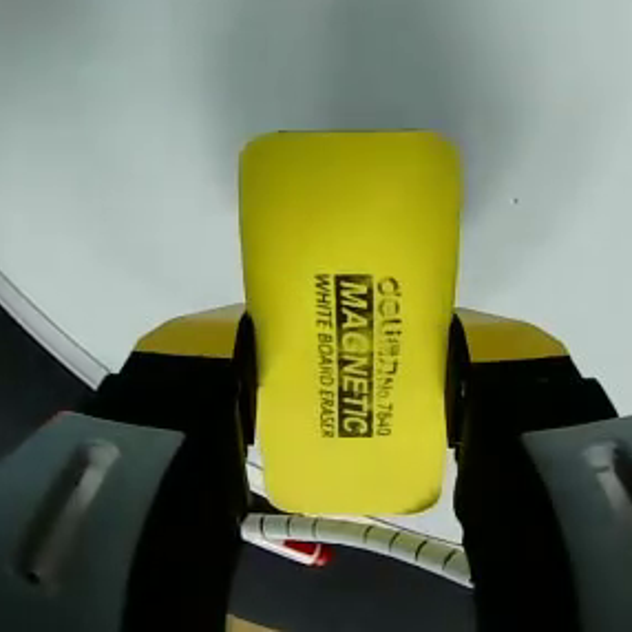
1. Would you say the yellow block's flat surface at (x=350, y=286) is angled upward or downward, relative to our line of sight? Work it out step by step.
Normal (right, down, forward): (-0.07, 0.31, -0.95)
Result: down
